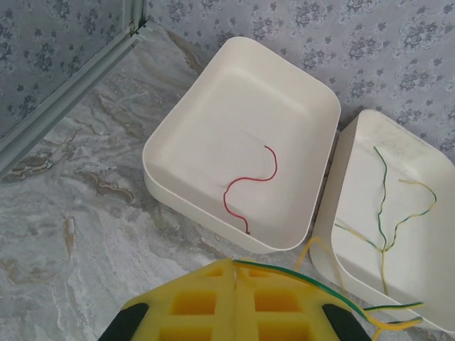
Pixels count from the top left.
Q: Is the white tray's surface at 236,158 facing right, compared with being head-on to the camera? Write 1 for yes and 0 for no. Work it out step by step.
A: Normal (right, down, forward): [0.30, -0.44, -0.85]
Result: 1
